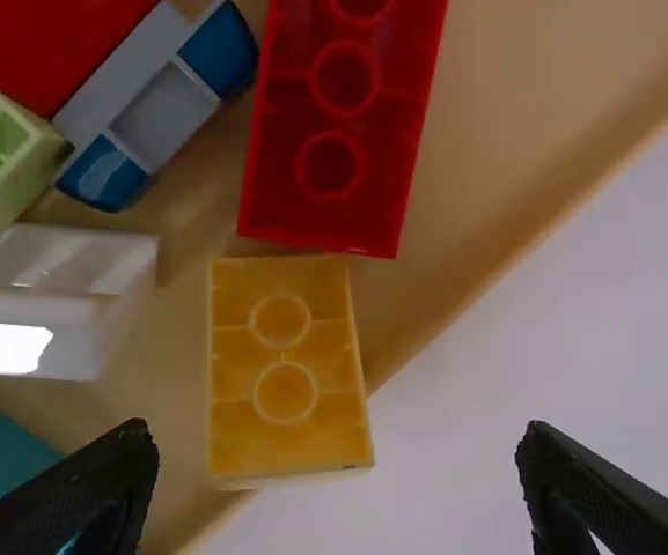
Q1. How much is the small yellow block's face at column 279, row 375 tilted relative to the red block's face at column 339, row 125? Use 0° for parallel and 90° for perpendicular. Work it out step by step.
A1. Normal (right, down, forward): (0.06, -0.50, -0.86)
Other normal: (0.09, 0.22, -0.97)
Result: 43°

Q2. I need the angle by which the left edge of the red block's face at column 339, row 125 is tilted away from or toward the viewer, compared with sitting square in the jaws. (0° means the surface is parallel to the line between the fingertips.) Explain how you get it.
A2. Normal (right, down, forward): (0.09, 0.22, -0.97)
Line between the fingertips: (1.00, -0.01, 0.00)
Result: Toward the viewer by 5°

